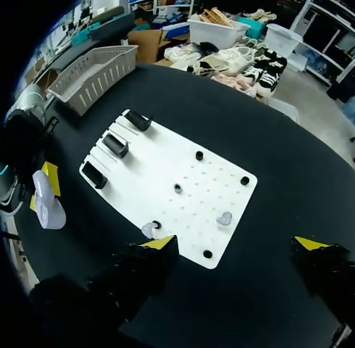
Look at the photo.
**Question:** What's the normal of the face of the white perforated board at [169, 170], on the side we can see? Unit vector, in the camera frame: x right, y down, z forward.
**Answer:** (-0.12, -0.36, -0.93)

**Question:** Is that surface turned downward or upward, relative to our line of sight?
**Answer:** Upward

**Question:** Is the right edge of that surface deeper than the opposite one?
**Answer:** No

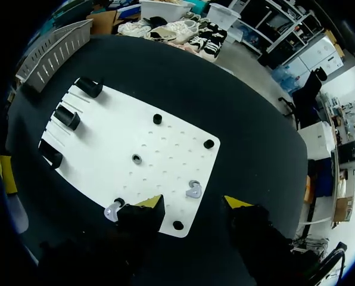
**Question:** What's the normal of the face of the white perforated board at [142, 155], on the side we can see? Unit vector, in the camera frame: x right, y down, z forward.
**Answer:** (0.19, -0.26, -0.95)

